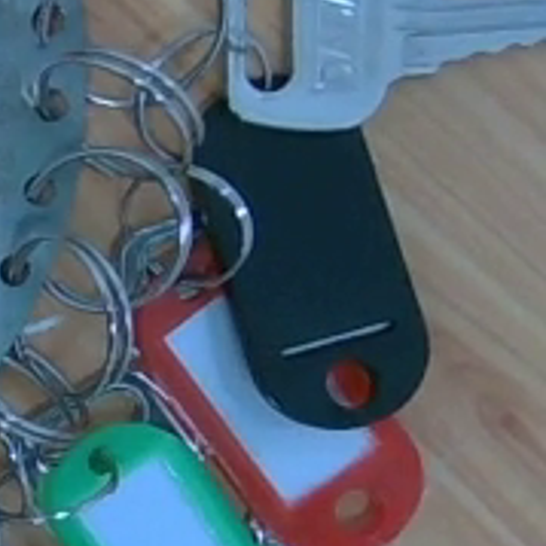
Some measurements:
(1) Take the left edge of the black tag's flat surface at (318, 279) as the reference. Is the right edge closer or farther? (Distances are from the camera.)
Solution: farther
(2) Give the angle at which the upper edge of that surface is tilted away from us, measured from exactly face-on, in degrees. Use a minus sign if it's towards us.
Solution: 6
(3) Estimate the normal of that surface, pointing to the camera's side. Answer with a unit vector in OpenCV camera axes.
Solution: (0.33, -0.11, -0.94)
